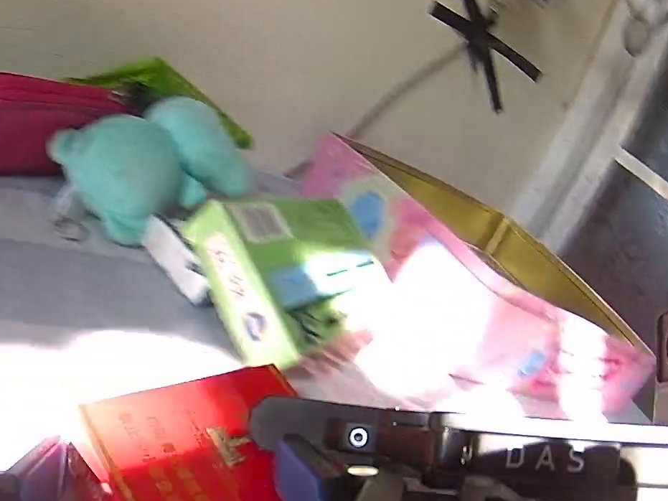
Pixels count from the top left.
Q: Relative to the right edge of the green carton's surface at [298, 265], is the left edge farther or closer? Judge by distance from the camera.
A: closer
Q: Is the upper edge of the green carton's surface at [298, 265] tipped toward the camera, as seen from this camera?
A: no
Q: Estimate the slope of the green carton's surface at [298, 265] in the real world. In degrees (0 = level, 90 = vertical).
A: 26 degrees
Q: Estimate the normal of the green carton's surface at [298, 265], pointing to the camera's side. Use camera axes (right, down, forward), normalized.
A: [0.74, -0.48, -0.47]
